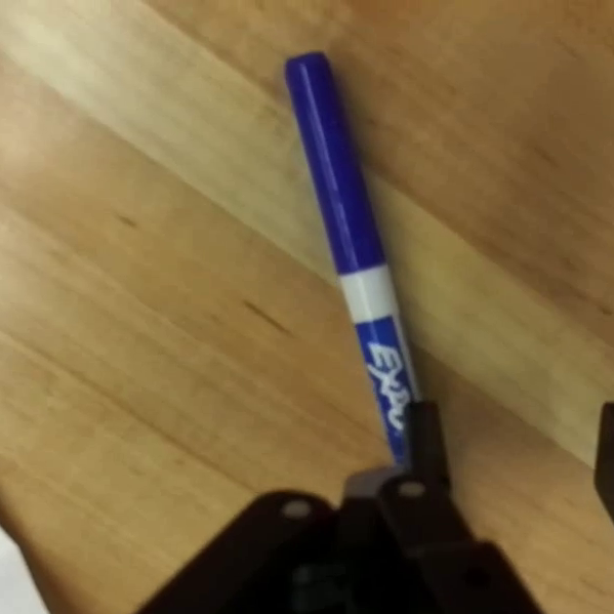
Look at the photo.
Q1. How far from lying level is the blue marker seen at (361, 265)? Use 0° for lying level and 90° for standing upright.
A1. 2 degrees

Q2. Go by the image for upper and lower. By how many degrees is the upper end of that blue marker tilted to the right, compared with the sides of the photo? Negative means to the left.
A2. -15

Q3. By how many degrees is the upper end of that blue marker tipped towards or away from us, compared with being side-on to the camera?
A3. towards by 2 degrees

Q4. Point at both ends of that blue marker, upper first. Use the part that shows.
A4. (304, 54) and (413, 460)

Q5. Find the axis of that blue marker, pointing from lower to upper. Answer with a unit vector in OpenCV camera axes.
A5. [-0.27, -0.96, -0.07]

